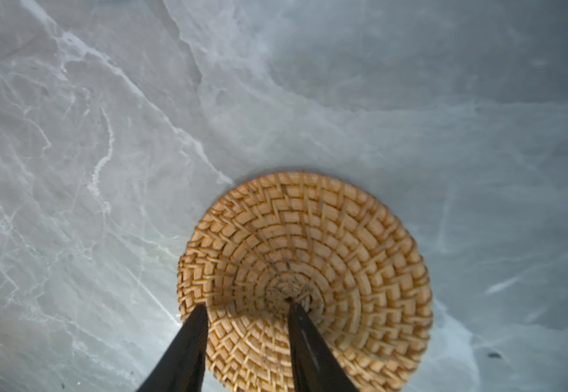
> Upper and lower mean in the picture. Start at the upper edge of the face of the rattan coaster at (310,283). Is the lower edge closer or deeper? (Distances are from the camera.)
deeper
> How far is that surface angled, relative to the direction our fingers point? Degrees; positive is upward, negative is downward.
21
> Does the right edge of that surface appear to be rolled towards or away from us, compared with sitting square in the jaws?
towards
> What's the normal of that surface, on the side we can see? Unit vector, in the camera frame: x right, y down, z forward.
x=-0.06, y=0.11, z=-0.99
